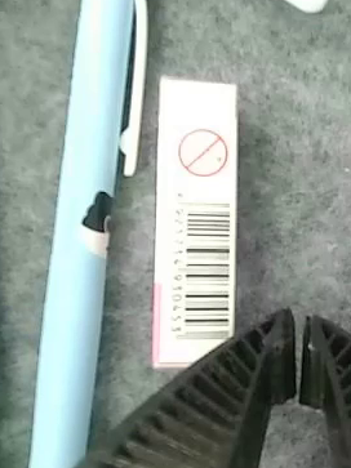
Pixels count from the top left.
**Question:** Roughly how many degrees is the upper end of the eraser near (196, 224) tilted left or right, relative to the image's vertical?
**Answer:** 2° right

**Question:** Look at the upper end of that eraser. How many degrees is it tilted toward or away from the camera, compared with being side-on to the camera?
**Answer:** 4° away from the camera

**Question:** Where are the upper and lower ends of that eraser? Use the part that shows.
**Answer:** (201, 81) and (189, 367)

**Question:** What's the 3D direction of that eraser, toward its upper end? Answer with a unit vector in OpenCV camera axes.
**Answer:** x=0.04, y=-1.00, z=0.05

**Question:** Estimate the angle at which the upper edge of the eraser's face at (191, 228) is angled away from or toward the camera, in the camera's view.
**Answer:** 4° away from the camera

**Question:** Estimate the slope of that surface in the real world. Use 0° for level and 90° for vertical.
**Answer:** 1°

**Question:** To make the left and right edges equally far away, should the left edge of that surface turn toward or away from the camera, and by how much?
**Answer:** turn it 4° toward the camera

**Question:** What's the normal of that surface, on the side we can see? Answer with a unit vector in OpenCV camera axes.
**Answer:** x=-0.09, y=-0.06, z=-0.99

